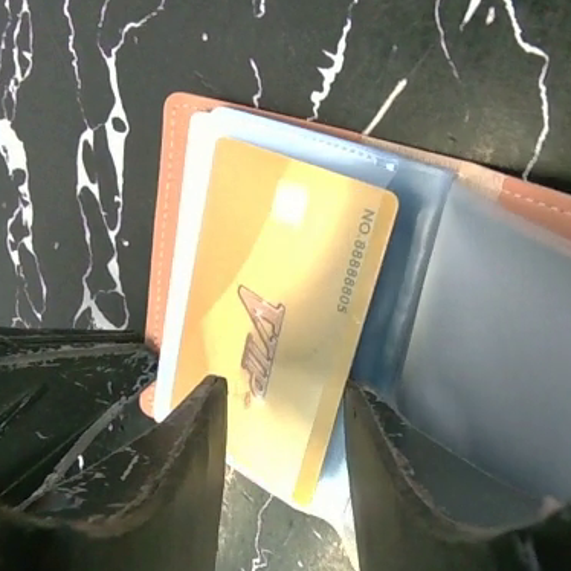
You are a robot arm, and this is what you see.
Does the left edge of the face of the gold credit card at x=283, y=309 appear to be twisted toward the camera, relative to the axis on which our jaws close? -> no
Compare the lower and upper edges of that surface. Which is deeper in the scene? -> lower
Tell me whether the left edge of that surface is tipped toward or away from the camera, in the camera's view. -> away
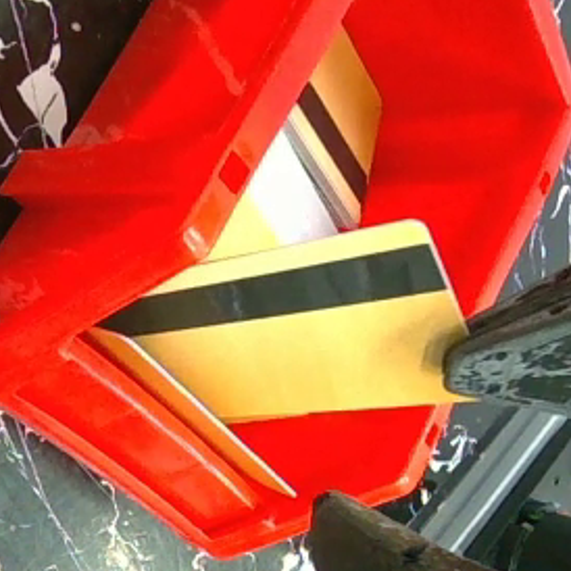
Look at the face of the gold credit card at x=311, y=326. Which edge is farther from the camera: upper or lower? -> lower
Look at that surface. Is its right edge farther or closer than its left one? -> closer
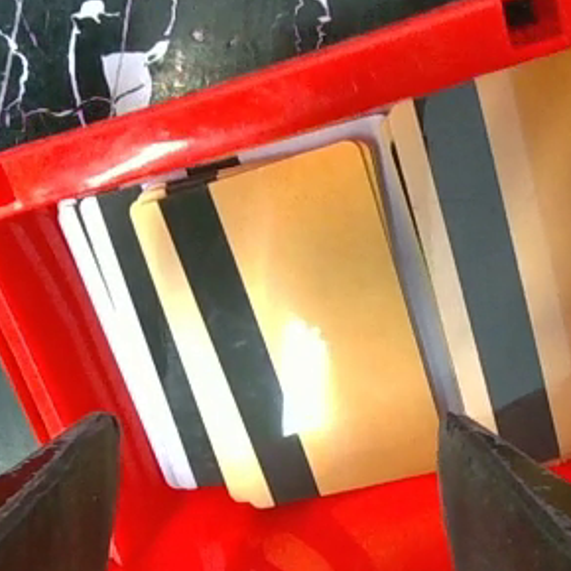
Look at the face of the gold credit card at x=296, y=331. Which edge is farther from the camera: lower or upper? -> lower
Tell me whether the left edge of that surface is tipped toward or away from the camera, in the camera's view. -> away
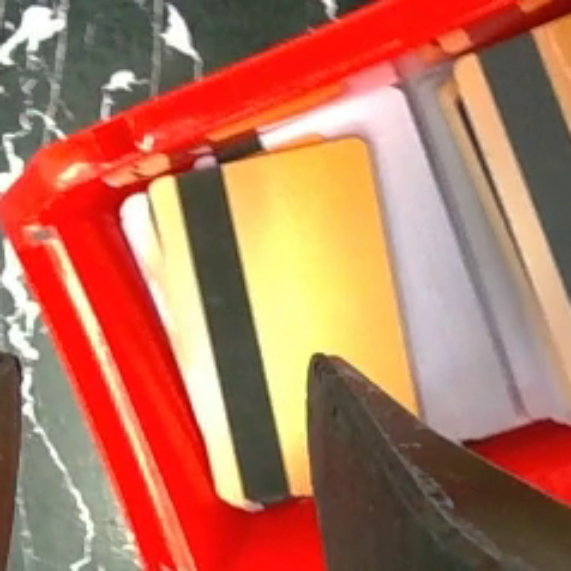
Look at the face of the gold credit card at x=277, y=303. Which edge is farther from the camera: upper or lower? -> lower
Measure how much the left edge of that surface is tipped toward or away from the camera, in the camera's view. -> away by 12 degrees
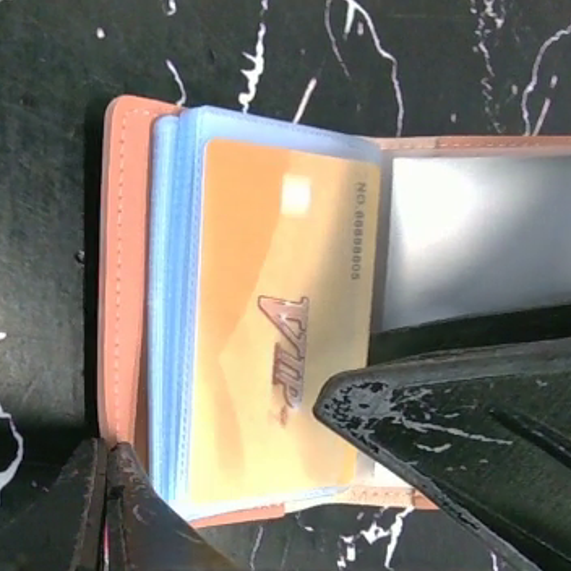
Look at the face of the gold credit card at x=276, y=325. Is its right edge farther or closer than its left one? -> farther
